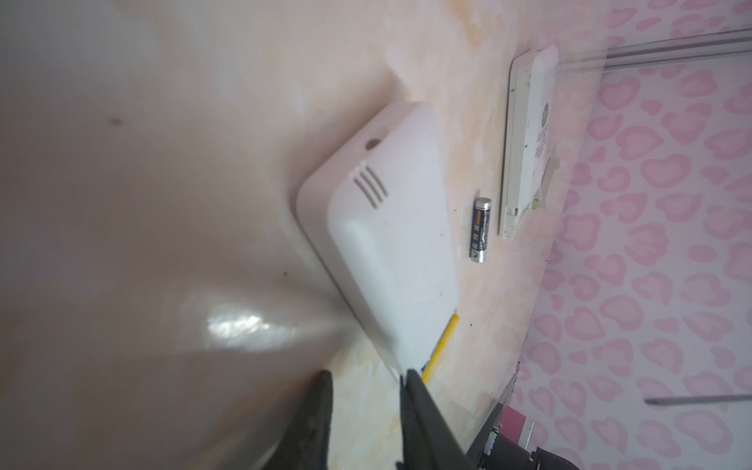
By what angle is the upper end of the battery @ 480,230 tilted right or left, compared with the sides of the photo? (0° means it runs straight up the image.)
right by 6 degrees
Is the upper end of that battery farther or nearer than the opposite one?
nearer
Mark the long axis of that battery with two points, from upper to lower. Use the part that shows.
483,197 and 476,262
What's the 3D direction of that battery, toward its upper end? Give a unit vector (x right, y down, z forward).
x=-0.08, y=-0.89, z=-0.45
